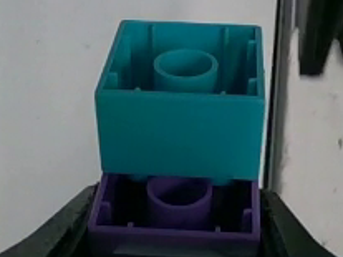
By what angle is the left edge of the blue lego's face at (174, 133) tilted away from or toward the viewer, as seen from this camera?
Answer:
6° away
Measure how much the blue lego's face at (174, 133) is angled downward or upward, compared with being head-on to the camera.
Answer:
34° down
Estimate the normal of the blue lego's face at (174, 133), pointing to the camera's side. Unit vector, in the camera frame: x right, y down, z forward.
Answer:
(-0.09, 0.55, -0.83)
